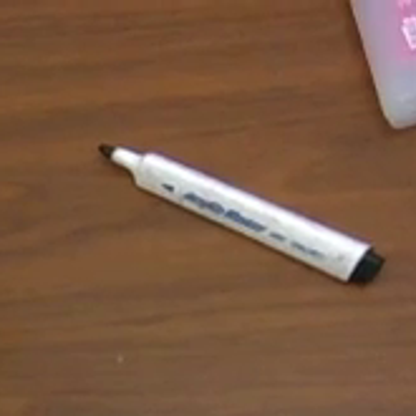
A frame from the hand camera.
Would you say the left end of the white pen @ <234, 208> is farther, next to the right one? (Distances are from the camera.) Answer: Yes
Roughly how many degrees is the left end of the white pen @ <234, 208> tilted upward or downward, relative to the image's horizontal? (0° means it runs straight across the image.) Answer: Up by 24°
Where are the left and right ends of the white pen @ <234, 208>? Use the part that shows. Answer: <98, 149> and <378, 271>
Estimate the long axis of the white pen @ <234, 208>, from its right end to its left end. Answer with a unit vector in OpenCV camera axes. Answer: [-0.86, -0.45, 0.24]
